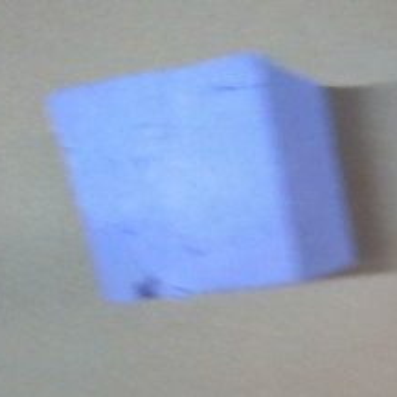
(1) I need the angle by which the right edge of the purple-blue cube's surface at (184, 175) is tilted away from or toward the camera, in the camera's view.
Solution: 27° toward the camera
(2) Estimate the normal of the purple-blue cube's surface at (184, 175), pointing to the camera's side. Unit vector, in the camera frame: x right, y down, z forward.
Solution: x=-0.44, y=0.03, z=-0.90
